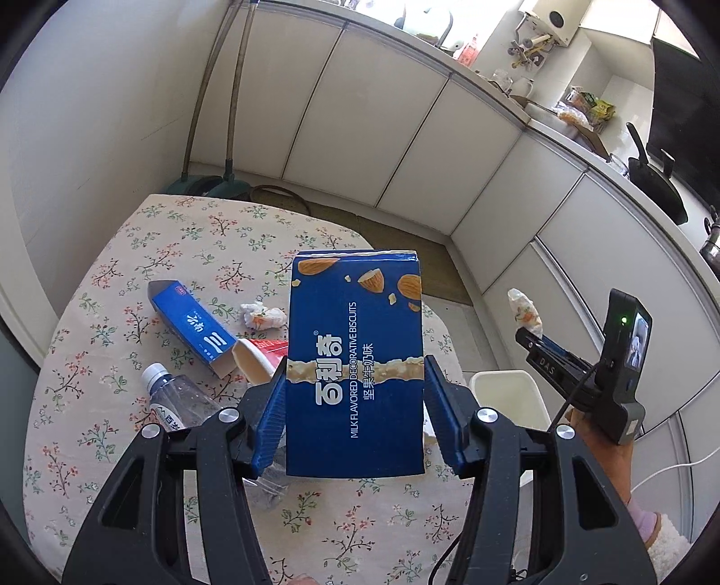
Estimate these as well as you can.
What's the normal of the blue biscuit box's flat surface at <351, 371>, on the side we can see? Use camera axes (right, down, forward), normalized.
(0.01, -0.29, -0.96)
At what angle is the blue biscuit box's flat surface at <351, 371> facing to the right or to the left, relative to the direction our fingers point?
0 degrees.
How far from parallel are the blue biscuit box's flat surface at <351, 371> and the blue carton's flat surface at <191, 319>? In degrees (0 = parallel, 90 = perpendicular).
34 degrees.
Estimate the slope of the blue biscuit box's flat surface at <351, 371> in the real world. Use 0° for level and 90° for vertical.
35 degrees.
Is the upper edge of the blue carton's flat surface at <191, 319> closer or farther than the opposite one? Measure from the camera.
Farther.
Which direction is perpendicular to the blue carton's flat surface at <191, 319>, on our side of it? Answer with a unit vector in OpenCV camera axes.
(0.40, -0.61, -0.68)
